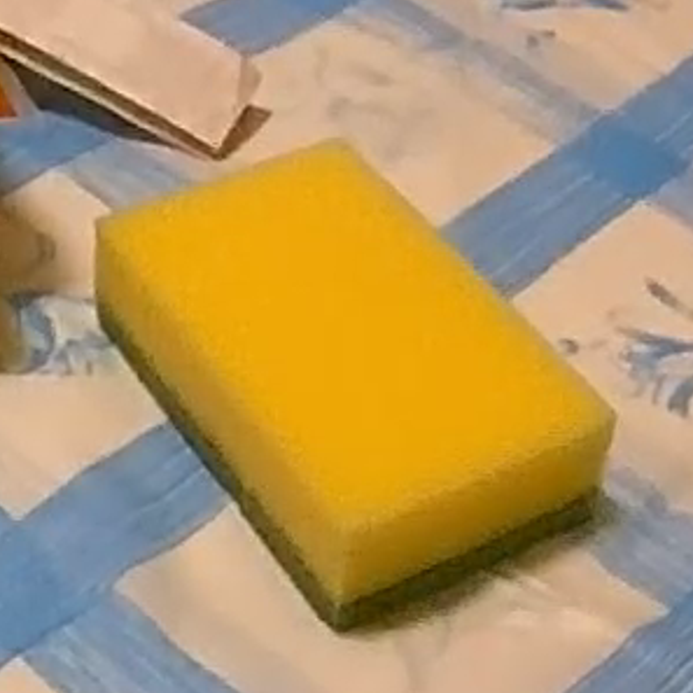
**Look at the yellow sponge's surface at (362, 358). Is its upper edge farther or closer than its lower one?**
Farther.

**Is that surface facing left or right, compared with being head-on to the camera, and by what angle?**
4° right.

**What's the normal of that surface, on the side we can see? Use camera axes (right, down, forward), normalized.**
[0.04, -0.71, -0.70]

